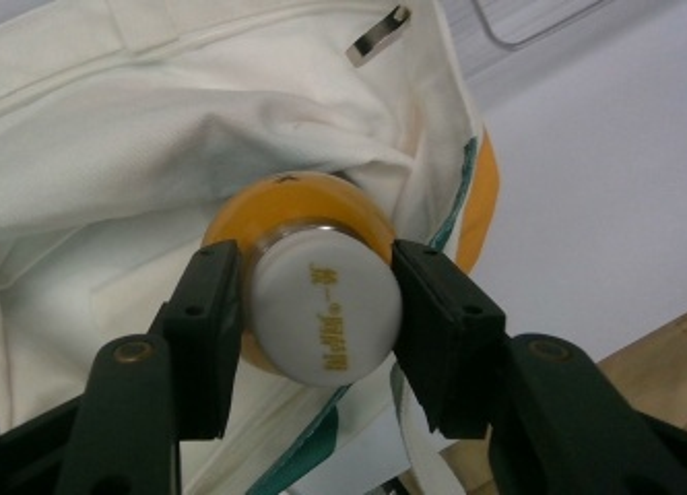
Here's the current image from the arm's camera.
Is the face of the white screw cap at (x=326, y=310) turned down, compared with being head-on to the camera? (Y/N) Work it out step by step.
Normal (right, down, forward): [0.16, 0.10, -0.98]
Result: Y

